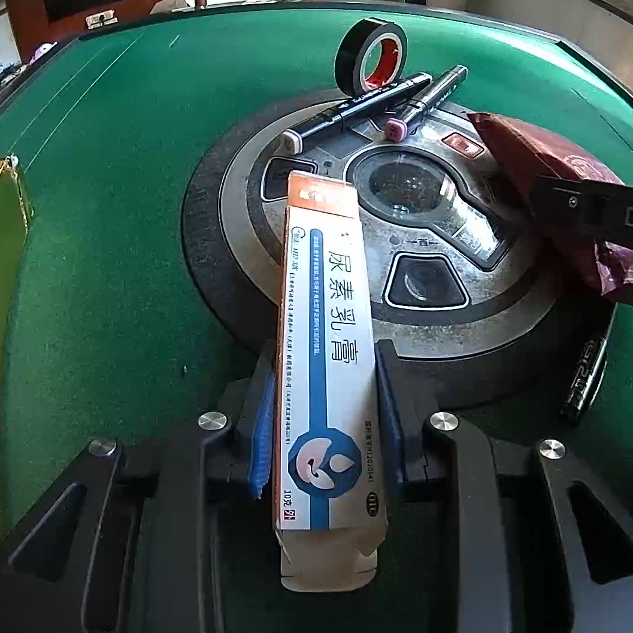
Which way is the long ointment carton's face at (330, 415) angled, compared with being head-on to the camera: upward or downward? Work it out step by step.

Normal (right, down, forward): (0.22, -0.44, -0.87)
Result: up

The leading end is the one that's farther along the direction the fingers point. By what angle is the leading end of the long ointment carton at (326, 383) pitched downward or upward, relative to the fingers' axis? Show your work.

Ends: upper (320, 171); lower (332, 591)
Axis, lower to upper (right, down, forward): (-0.01, -0.90, 0.43)
Fingers: (0.01, -0.41, 0.91)
Result: up by 40 degrees

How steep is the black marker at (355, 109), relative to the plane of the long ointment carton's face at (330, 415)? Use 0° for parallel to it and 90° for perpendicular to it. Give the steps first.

Ends: right (432, 78); left (279, 145)
Axis, left to right (right, down, forward): (0.74, -0.59, 0.32)
Other normal: (0.22, -0.44, -0.87)
Result: 9 degrees

